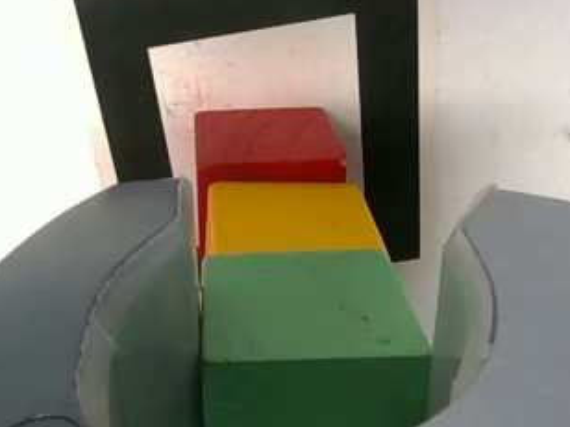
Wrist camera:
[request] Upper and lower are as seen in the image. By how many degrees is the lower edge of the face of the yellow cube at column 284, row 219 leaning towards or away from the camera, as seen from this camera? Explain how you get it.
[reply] Normal (right, down, forward): [0.02, -0.91, -0.41]
Result: 65 degrees towards.
